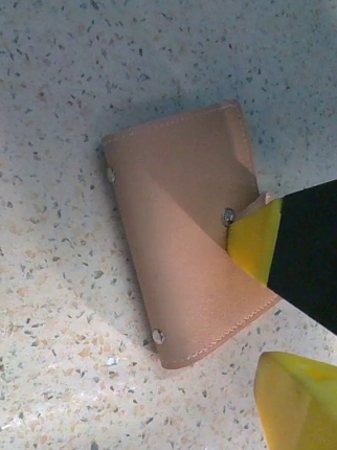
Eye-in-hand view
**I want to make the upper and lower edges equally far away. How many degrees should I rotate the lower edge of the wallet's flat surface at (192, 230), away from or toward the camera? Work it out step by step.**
Normal (right, down, forward): (0.57, -0.02, -0.82)
Result: Turn it 1° away from the camera.

